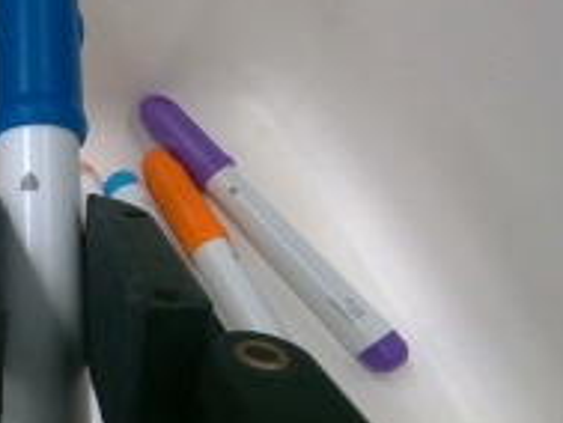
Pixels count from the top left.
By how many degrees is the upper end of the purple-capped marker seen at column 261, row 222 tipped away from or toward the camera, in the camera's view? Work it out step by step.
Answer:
Ends: upper column 145, row 98; lower column 395, row 366
Axis, lower to upper (right, down, forward): x=-0.65, y=-0.75, z=0.09
Result: away from the camera by 6°
